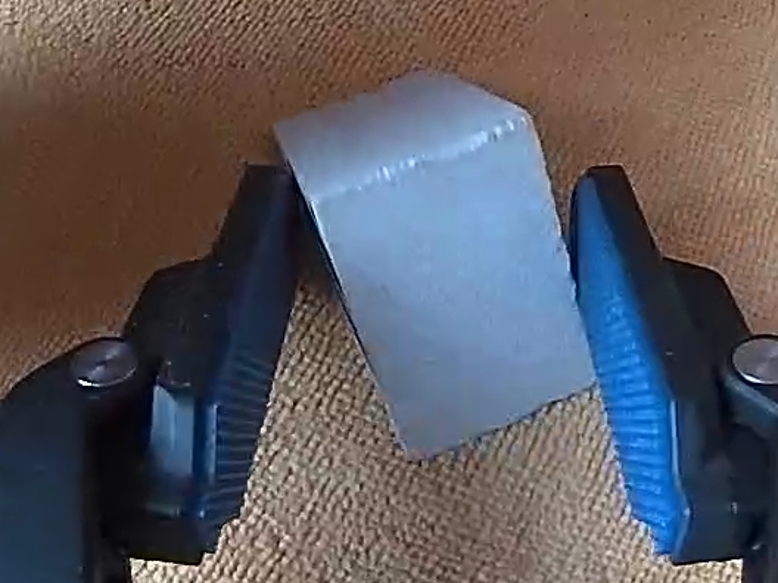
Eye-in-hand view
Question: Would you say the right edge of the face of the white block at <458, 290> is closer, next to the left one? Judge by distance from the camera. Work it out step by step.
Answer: Normal (right, down, forward): [0.19, 0.35, -0.92]
Result: no

